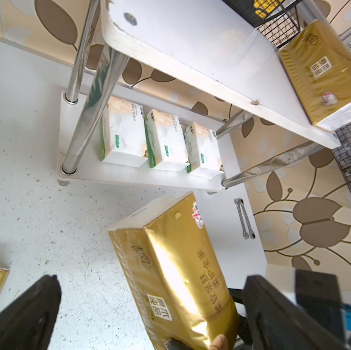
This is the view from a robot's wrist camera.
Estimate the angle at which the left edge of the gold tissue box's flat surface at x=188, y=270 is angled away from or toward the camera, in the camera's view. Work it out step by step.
Normal (right, down, forward): x=0.57, y=-0.25, z=-0.79
Result: toward the camera by 38°
